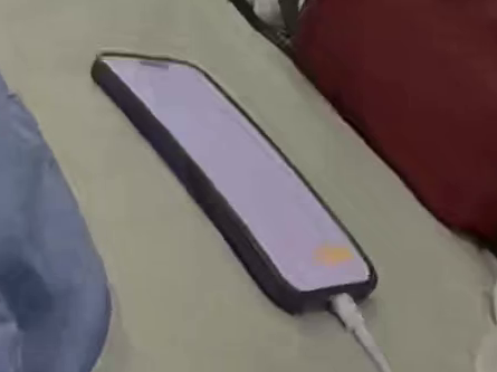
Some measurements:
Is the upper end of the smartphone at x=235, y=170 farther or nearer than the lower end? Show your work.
Ends: upper x=107, y=45; lower x=349, y=311
Axis, lower to upper (right, down, forward): (-0.62, -0.66, 0.41)
Result: farther

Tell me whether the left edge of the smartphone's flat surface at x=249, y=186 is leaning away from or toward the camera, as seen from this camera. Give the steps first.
Normal (right, down, forward): (0.51, -0.74, -0.43)
Result: toward the camera

